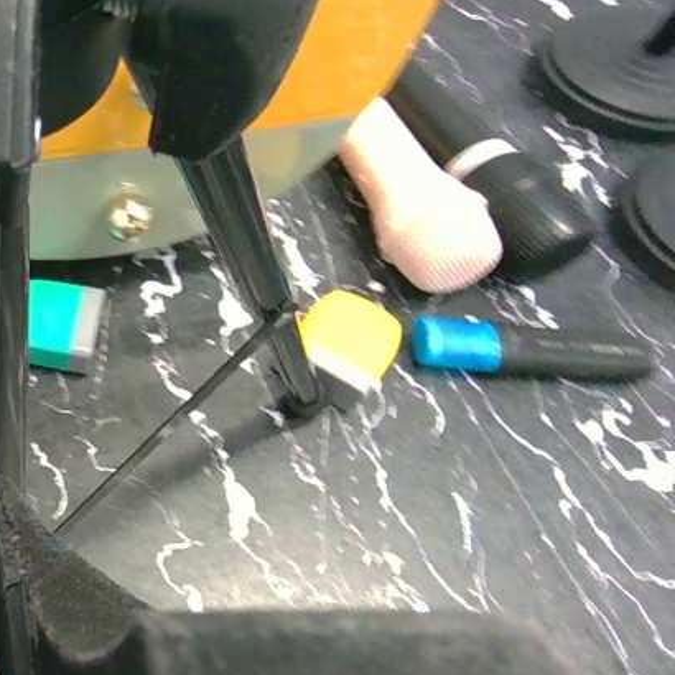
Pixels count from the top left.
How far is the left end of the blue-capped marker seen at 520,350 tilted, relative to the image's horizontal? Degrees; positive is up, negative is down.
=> 5
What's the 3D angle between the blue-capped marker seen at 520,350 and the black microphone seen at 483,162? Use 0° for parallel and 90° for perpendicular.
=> 70 deg
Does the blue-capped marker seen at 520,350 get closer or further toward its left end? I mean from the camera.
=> closer
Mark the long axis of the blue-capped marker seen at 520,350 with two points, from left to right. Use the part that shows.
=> 410,339 and 652,362
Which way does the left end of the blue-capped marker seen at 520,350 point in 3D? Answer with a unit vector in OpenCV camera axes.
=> (-0.91, -0.11, -0.39)
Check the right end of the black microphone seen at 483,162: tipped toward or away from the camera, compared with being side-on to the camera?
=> toward
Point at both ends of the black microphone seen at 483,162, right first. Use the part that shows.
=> 579,255 and 394,75
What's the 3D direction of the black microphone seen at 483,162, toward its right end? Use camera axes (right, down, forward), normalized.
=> (0.47, 0.76, -0.46)
